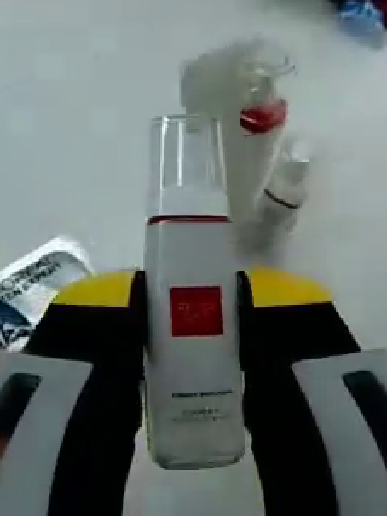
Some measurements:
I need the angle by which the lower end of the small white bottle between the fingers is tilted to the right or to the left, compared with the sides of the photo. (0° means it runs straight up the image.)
to the right by 3°
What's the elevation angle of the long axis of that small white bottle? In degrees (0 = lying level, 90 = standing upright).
16°
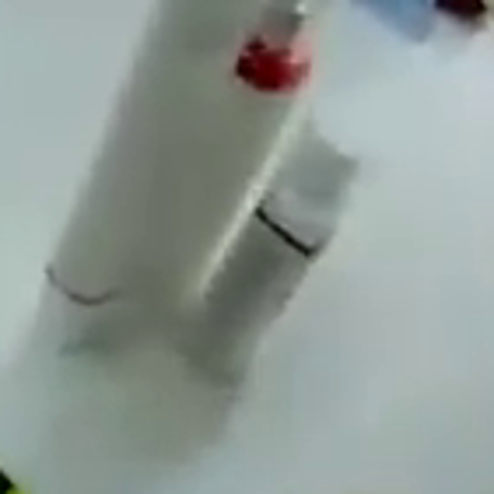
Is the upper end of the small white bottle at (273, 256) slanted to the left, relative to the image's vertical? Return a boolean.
false
